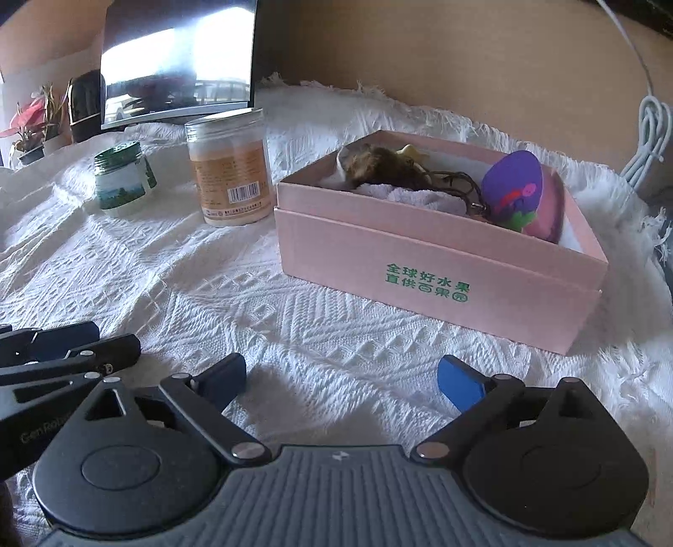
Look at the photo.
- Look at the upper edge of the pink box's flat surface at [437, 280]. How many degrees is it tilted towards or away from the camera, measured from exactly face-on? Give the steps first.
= Normal (right, down, forward): (-0.44, 0.48, -0.76)
Result: 30° towards the camera
